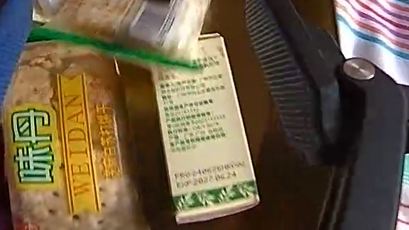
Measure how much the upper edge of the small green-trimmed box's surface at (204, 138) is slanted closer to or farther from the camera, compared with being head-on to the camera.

8° farther from the camera.

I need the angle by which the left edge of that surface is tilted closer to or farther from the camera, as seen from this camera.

5° closer to the camera.

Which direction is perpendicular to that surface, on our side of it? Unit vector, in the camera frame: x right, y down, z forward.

(0.08, -0.19, -0.98)

